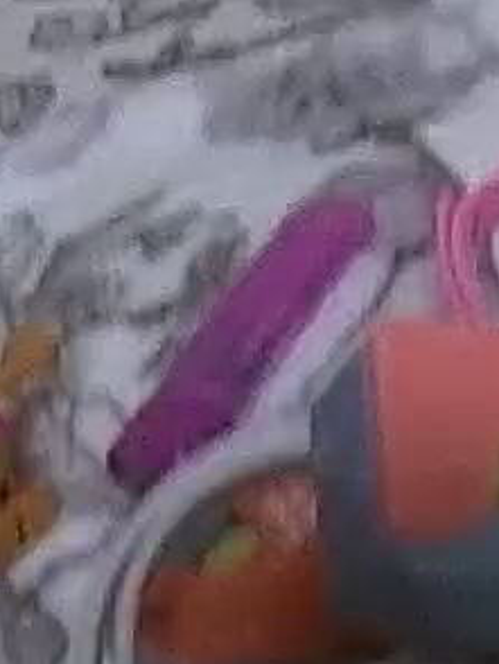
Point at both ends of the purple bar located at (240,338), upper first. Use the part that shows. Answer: (360,189) and (127,493)
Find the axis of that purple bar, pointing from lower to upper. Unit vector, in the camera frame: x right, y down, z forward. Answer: x=0.44, y=-0.61, z=0.66
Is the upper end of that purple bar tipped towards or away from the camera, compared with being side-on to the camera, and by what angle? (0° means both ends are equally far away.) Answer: 42 degrees away.
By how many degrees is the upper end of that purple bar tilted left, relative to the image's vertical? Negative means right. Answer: -37
